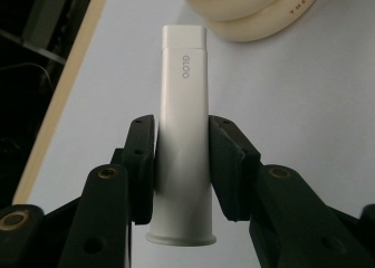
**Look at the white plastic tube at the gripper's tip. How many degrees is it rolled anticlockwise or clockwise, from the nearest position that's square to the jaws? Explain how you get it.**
Ends: upper 185,25; lower 179,245
Axis, lower to upper (right, down, forward): (0.02, -0.99, 0.16)
Fingers: (-0.08, -0.32, 0.94)
Result: clockwise by 2°

